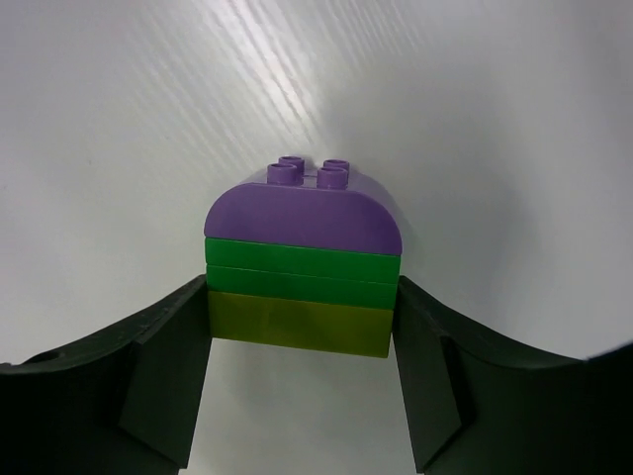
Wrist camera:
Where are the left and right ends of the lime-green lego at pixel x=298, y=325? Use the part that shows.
x=205, y=313 and x=390, y=336
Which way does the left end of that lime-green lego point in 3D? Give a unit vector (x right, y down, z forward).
x=-0.99, y=-0.10, z=0.10
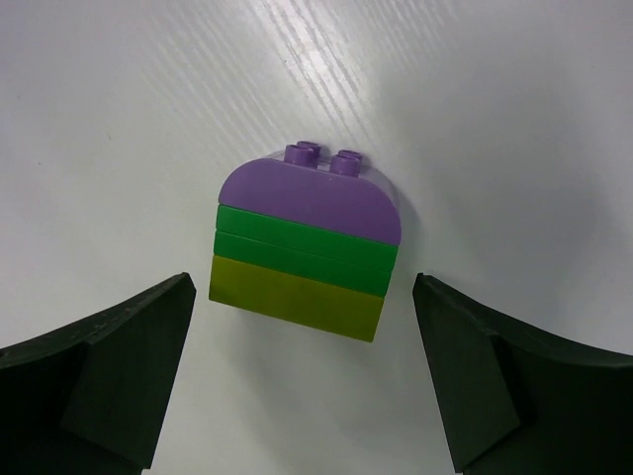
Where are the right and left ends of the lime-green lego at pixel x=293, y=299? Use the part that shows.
x=378, y=323 and x=208, y=276
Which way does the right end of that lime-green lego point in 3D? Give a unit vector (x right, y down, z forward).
x=0.96, y=0.25, z=-0.09
